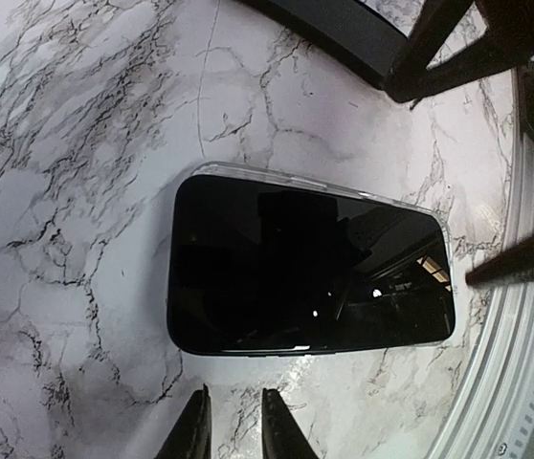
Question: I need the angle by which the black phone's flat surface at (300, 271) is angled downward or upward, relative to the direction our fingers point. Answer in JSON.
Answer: {"direction": "up", "degrees": 36}

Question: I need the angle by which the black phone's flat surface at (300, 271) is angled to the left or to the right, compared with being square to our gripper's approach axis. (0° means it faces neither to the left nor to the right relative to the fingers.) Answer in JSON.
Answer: {"direction": "right", "degrees": 14}

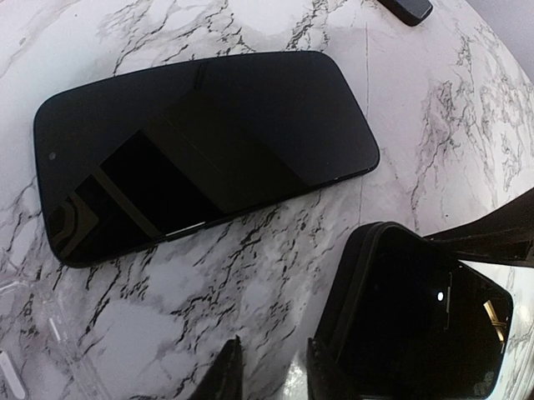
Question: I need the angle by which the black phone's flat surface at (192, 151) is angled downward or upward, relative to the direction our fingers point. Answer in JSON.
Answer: {"direction": "up", "degrees": 37}

